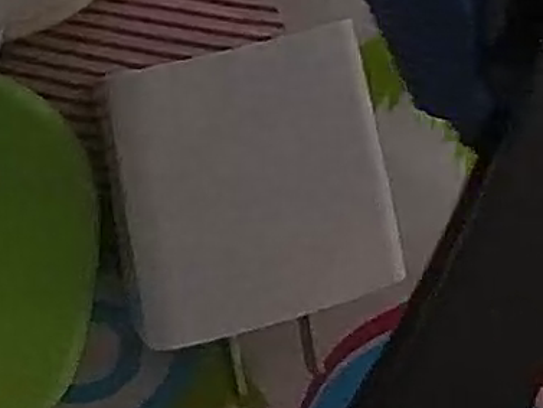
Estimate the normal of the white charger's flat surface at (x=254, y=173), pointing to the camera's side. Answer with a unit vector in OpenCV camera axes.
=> (0.26, 0.09, -0.96)
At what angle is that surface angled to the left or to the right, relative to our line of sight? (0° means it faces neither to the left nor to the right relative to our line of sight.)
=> Right by 14 degrees.
